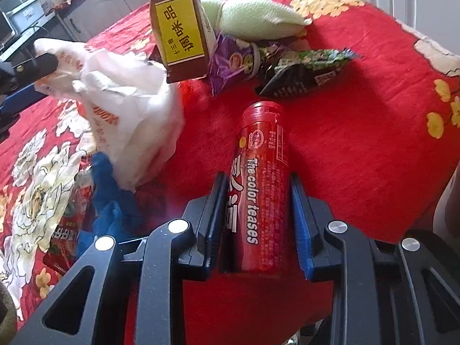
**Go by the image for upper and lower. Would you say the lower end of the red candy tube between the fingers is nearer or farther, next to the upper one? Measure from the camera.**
nearer

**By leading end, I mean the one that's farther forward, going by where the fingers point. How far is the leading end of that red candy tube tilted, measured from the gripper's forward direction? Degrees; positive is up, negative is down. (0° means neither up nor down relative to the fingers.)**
34

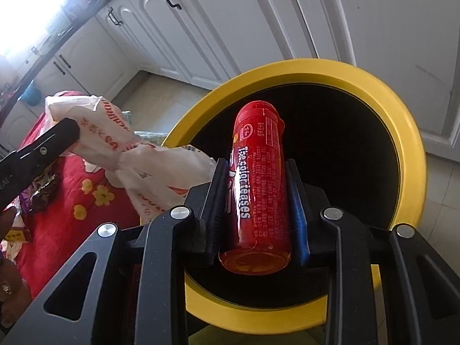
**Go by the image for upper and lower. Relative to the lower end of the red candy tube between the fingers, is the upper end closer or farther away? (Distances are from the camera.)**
farther away

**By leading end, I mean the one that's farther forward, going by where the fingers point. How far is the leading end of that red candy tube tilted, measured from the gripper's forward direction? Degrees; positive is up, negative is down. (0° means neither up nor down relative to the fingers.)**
23

